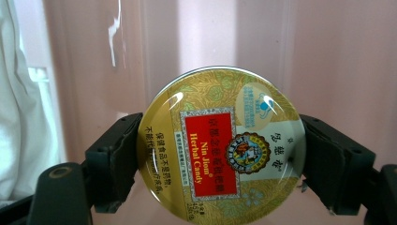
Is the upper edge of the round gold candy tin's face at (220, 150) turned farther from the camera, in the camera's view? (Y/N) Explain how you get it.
Normal (right, down, forward): x=-0.04, y=0.20, z=-0.98
Result: N

